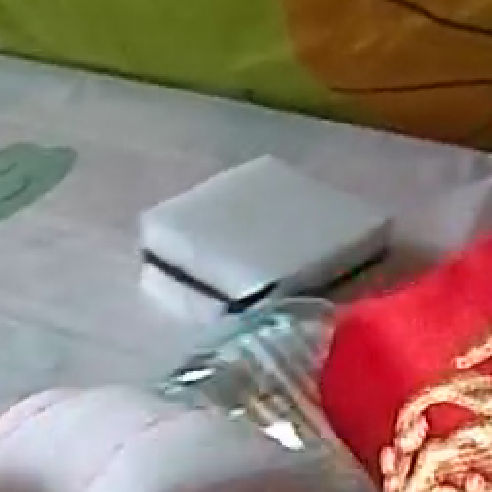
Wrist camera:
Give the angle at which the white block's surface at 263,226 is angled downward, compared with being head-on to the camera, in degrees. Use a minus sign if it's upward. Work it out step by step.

Normal (right, down, forward): x=0.03, y=-0.84, z=-0.55
Result: -58

